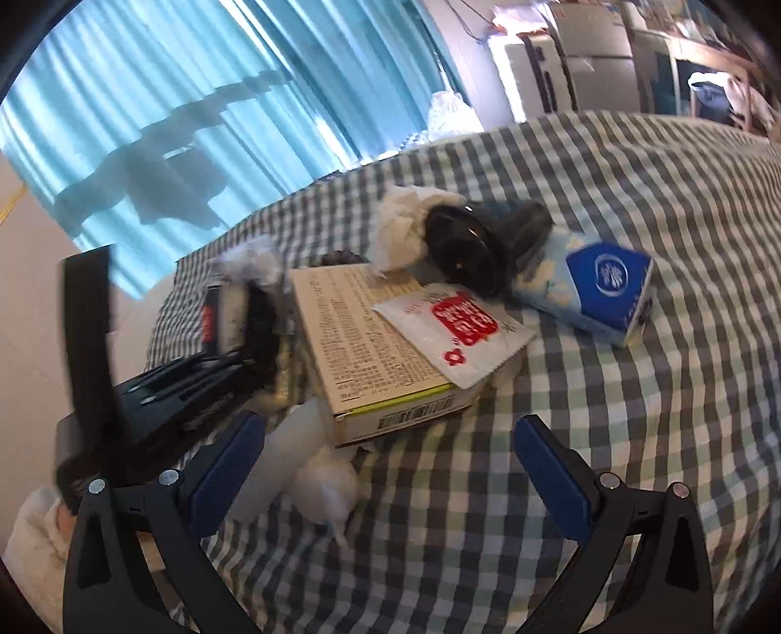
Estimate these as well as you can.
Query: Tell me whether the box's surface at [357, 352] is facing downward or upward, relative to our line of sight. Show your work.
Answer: Normal (right, down, forward): [0.09, -0.74, -0.66]
Result: Up.
